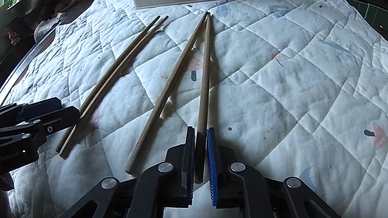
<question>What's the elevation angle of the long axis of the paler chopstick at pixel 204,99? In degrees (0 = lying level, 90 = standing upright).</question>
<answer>2°</answer>
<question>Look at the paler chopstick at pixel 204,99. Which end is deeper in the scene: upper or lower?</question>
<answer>upper</answer>
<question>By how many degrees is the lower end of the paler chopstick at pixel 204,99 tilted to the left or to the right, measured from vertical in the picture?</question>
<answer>left by 4°</answer>
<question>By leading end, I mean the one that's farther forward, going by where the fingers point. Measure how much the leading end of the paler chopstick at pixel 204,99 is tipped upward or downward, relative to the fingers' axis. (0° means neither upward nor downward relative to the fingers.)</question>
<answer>up by 32°</answer>
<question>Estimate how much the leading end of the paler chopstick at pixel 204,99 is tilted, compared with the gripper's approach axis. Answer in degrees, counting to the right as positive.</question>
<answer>5</answer>
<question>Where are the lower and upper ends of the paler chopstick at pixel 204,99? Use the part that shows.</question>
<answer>197,183 and 209,15</answer>
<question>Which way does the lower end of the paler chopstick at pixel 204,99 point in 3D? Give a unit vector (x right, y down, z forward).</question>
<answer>[-0.09, 0.81, -0.58]</answer>
